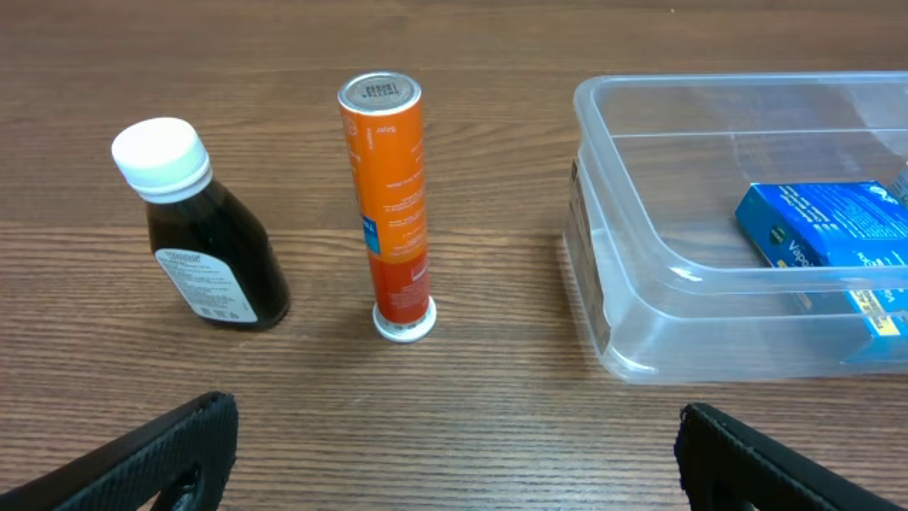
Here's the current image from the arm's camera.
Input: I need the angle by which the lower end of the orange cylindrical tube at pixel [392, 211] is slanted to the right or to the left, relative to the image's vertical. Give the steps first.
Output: Ends: lower [409, 341]; upper [375, 72]
Result: Right by 7°.
